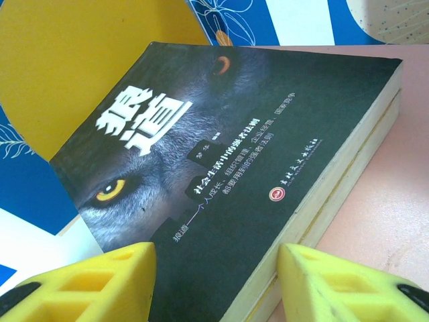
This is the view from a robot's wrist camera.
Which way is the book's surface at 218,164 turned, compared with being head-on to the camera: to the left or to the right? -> Left.
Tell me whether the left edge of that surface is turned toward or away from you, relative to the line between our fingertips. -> Away.
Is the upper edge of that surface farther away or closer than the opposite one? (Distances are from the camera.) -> Farther away.
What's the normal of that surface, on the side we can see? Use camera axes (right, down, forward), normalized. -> (-0.47, -0.56, -0.68)
